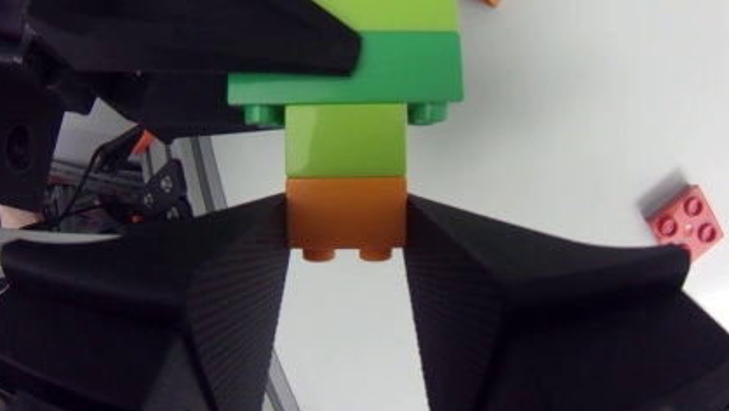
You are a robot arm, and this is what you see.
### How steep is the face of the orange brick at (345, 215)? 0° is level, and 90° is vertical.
34°

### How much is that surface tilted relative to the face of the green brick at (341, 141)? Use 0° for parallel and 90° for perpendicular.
5°

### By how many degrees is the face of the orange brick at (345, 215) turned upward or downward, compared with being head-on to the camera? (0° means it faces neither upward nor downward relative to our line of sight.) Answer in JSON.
{"direction": "down", "degrees": 17}

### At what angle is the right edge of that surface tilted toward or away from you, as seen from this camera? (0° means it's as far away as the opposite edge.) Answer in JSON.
{"direction": "toward", "degrees": 4}

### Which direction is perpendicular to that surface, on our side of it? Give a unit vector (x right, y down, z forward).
x=-0.01, y=0.26, z=-0.96

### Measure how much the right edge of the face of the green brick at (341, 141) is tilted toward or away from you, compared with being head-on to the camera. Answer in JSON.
{"direction": "toward", "degrees": 3}

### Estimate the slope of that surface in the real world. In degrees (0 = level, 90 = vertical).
34°

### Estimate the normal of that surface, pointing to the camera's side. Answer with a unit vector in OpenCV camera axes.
x=0.00, y=0.18, z=-0.98

